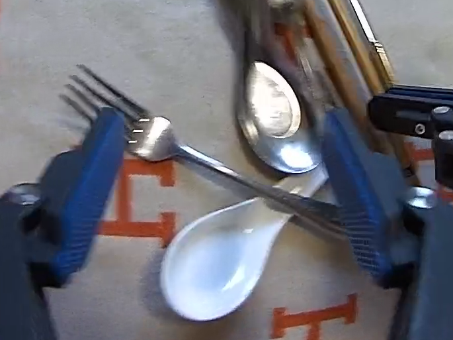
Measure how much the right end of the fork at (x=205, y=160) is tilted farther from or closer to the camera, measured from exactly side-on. farther from the camera by 5 deg
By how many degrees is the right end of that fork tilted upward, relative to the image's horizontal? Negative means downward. -28
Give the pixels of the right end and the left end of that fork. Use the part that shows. (x=347, y=228) and (x=68, y=80)
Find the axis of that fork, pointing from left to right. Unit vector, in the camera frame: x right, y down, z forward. x=0.88, y=0.46, z=0.14
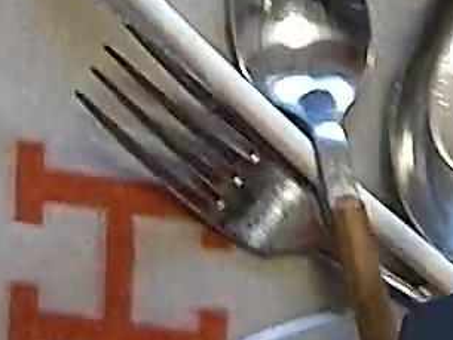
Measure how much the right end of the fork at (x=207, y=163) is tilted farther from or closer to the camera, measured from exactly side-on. closer to the camera by 5 deg
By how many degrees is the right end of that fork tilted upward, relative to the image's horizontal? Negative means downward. -39
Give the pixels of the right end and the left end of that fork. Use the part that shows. (x=327, y=257) and (x=91, y=65)
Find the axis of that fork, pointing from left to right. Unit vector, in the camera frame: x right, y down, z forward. x=0.78, y=0.62, z=-0.07
